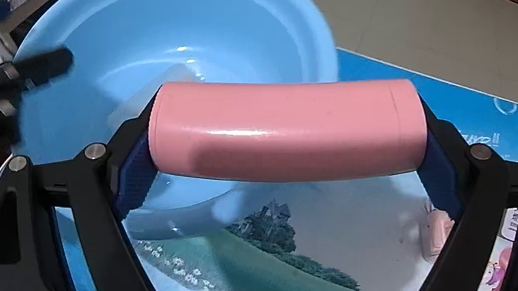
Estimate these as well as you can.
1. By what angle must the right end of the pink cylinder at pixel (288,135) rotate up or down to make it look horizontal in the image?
turn it up by 1°
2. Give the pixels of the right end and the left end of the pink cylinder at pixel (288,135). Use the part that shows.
(426,127) and (149,123)
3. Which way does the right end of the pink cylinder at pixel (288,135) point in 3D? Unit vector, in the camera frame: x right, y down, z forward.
x=1.00, y=0.04, z=-0.07
